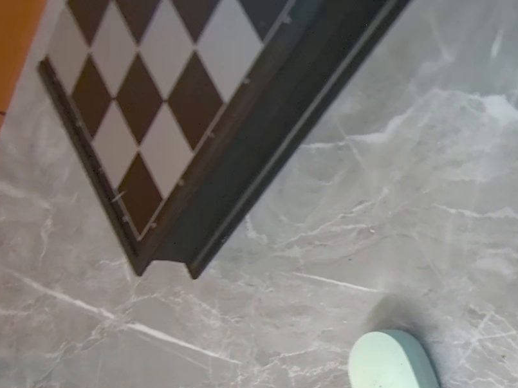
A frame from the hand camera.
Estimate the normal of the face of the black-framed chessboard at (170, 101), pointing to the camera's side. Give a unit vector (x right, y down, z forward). x=-0.76, y=-0.13, z=-0.63
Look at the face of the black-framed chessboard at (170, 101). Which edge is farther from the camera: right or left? left
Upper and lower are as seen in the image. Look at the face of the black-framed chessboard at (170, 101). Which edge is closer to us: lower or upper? lower
